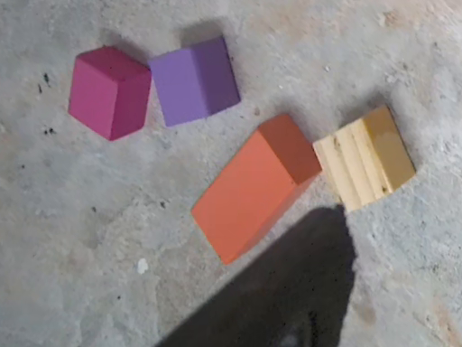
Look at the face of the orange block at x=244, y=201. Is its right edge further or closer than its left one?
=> Closer
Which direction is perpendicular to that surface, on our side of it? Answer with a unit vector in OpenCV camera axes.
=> x=-0.73, y=0.40, z=-0.55
